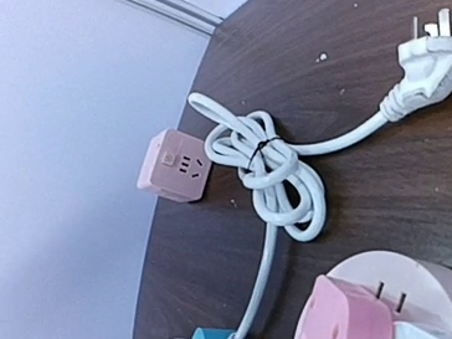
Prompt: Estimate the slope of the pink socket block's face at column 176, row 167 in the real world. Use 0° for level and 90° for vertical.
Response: 89°

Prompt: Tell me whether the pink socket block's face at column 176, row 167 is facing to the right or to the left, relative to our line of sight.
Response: right

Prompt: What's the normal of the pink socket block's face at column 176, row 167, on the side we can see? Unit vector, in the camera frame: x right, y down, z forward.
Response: [0.40, -0.03, -0.92]

